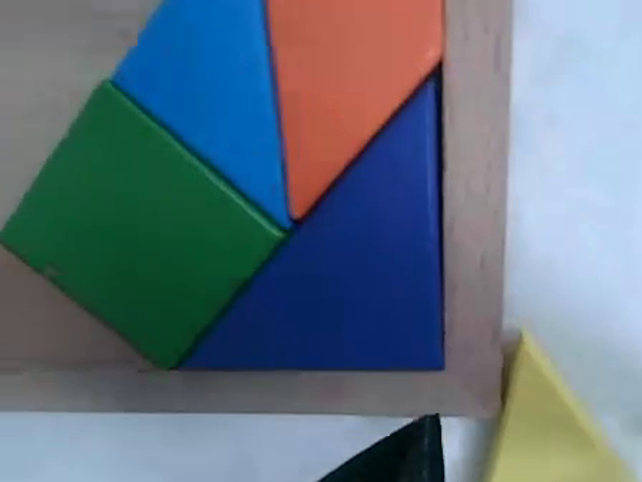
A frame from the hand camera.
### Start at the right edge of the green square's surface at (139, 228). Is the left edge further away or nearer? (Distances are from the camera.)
Further away.

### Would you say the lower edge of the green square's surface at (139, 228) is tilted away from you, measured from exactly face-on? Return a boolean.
True

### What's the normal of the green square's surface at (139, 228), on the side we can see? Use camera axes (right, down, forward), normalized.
x=-0.29, y=0.22, z=-0.93

